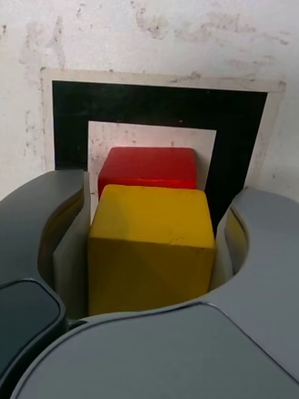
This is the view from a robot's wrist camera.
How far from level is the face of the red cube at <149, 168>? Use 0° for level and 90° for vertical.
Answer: 89°
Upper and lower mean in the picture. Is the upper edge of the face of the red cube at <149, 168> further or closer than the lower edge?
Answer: further
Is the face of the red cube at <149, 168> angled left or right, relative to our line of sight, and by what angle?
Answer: right by 6°
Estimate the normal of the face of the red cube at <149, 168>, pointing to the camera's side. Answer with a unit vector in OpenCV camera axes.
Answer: [0.05, -0.88, -0.47]
